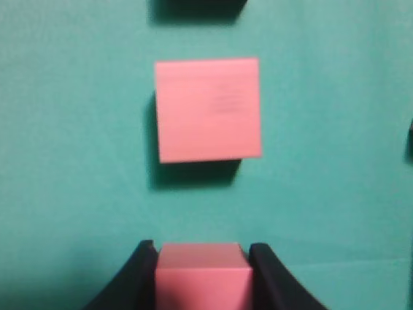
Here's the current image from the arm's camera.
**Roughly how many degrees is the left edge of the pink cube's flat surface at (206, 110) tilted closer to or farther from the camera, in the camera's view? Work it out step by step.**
Normal (right, down, forward): x=0.04, y=0.08, z=-1.00
Result: closer by 2°

